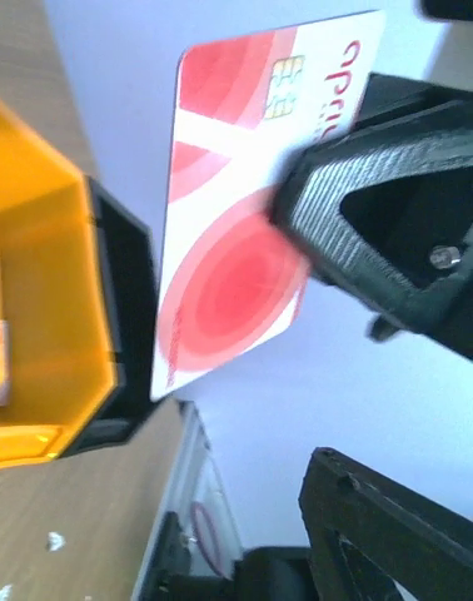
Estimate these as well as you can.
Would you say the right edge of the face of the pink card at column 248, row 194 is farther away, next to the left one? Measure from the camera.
Yep
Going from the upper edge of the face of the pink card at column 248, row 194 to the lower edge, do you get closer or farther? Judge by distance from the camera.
Farther
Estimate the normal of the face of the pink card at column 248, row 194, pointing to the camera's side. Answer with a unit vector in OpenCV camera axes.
[0.70, 0.49, -0.51]
